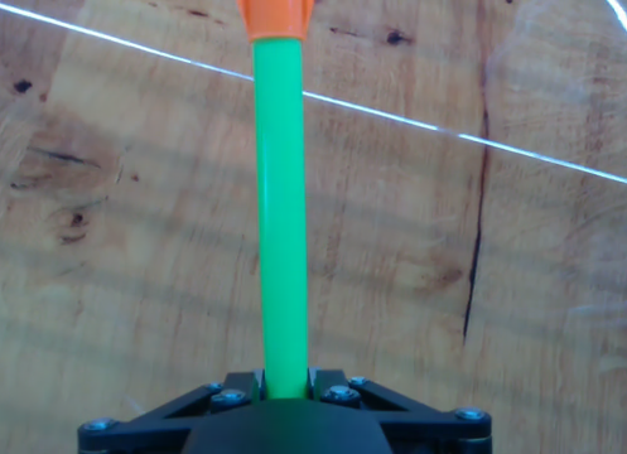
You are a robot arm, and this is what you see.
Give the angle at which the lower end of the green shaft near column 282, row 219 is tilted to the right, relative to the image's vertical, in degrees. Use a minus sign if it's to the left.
2

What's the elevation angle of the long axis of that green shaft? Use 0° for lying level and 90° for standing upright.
20°.

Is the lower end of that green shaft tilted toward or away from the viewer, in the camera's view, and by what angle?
5° away.

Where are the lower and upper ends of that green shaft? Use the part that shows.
column 290, row 398 and column 275, row 39

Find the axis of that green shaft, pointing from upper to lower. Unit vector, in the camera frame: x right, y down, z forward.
x=0.04, y=0.99, z=0.10

